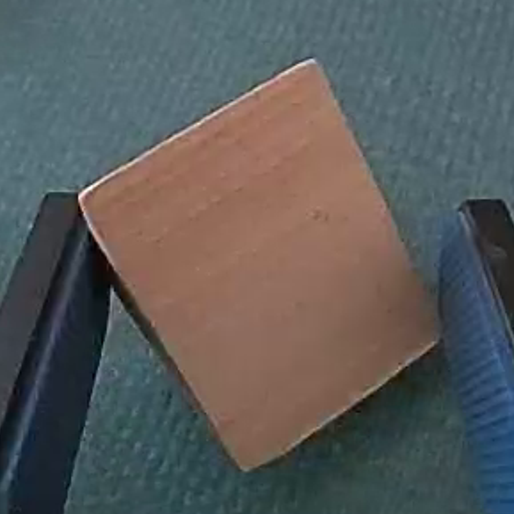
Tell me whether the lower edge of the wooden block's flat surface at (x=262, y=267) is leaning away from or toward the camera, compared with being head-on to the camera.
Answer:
Away from the camera.
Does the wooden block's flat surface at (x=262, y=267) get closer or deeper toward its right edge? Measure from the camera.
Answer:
Deeper.
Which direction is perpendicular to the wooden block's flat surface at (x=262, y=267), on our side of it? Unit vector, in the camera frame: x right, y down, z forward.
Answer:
(0.29, 0.16, -0.94)
